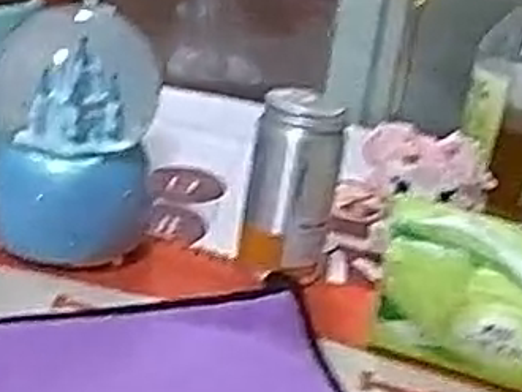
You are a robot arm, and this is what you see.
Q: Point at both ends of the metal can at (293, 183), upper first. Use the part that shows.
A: (308, 89) and (278, 277)
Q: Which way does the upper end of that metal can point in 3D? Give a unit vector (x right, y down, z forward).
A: (0.15, -0.94, -0.30)
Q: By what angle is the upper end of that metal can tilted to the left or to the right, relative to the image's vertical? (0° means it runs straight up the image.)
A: right by 9 degrees
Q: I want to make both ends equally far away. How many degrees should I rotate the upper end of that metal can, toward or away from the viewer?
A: turn it away from the viewer by 17 degrees
